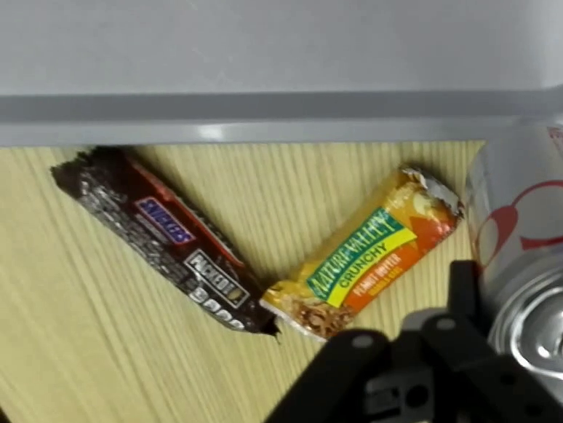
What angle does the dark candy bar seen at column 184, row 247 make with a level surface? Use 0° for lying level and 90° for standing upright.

2 degrees

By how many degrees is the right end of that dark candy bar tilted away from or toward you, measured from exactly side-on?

Away by 7 degrees

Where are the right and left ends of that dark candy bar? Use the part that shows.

column 276, row 331 and column 77, row 150

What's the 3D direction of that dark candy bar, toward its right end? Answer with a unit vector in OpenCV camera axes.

(0.66, 0.73, 0.17)

